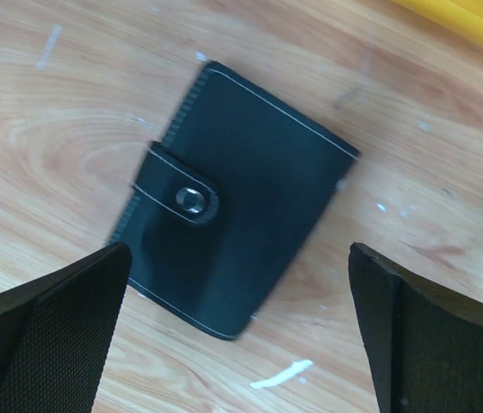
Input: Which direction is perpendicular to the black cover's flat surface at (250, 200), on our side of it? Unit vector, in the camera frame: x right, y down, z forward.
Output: [-0.10, 0.20, -0.98]
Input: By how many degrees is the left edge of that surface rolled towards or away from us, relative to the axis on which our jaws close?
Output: Away from us by 3 deg
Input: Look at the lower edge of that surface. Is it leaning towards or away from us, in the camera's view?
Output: Away from us
